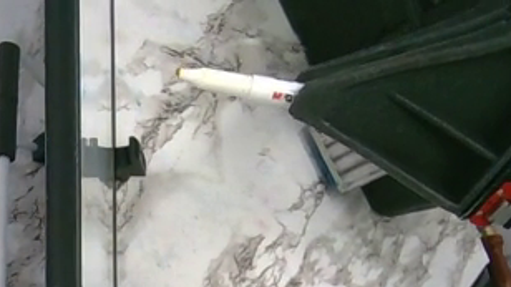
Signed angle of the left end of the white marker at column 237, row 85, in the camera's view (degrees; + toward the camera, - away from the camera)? 2
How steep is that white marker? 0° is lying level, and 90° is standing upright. 36 deg.
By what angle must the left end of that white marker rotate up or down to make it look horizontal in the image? Turn it down by 11 deg.
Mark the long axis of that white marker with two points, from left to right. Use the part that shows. column 177, row 73 and column 298, row 96
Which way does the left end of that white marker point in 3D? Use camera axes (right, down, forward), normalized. [-0.97, -0.22, -0.08]
